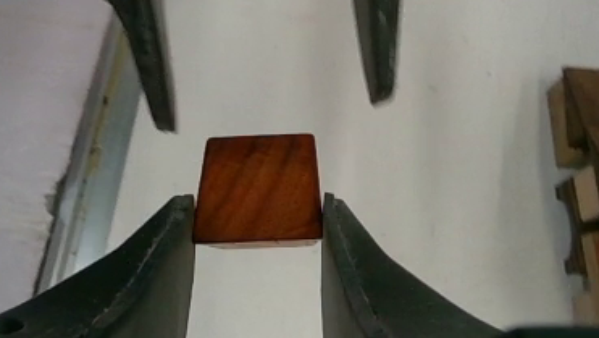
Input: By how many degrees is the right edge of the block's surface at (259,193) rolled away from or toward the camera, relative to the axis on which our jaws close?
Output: 0°.
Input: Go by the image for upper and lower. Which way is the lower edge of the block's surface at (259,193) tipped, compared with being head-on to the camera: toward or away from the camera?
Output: Toward the camera.
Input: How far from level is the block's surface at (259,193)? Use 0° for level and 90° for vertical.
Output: 34°.
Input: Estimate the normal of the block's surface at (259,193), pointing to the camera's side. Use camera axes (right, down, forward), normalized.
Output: x=0.02, y=-0.79, z=-0.62
